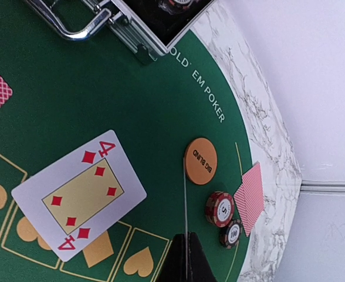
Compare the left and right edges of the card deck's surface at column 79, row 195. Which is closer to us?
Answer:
Left.
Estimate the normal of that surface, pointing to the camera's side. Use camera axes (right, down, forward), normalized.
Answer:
(0.65, -0.06, -0.76)
